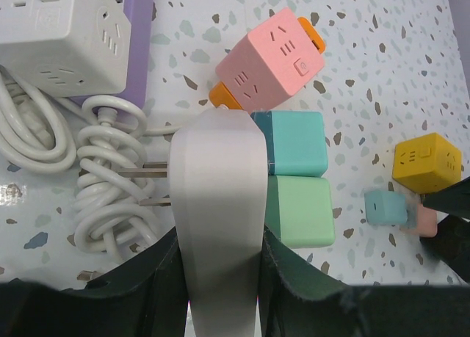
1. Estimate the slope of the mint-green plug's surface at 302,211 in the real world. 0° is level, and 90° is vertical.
20°
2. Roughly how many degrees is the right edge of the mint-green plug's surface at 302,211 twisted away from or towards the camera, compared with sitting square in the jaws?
7° away
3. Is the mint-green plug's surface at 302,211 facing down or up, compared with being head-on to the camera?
up
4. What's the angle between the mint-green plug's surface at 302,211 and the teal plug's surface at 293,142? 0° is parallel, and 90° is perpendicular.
4°
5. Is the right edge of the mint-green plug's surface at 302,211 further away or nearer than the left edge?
further away
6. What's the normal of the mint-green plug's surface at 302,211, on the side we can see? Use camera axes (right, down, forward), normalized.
x=0.12, y=-0.32, z=-0.94
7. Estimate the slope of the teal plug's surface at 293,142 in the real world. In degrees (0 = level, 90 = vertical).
24°
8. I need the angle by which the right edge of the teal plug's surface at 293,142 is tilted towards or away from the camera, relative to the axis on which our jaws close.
3° away
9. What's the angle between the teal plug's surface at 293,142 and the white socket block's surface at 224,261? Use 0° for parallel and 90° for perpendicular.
50°
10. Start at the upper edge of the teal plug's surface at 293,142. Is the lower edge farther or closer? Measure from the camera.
closer
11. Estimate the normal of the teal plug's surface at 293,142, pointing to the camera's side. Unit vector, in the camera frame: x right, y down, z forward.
x=0.06, y=-0.32, z=-0.95
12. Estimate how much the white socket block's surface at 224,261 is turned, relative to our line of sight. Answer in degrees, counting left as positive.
-2
